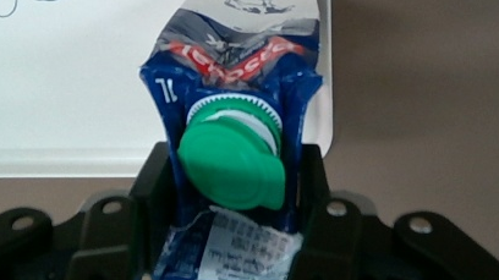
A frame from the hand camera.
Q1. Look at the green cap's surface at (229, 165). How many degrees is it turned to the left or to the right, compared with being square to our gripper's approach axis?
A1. 12° to the left

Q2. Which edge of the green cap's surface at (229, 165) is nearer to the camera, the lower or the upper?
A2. the upper edge

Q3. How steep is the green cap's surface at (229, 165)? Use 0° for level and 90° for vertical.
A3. 8°

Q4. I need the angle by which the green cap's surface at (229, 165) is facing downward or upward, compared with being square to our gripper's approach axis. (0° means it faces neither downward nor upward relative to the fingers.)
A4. 6° downward

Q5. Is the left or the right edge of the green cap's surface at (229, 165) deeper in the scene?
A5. the left edge

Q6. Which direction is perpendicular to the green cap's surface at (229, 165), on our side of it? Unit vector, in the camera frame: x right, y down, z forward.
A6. x=-0.23, y=0.49, z=-0.84

